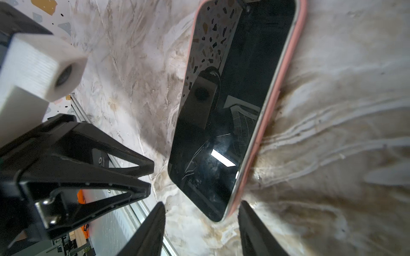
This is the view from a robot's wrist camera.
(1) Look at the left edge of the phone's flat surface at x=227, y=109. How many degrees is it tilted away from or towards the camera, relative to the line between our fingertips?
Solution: away by 39°
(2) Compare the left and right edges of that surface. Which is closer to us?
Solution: right
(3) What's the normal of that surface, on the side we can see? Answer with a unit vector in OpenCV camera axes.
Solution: x=-0.61, y=0.08, z=-0.79
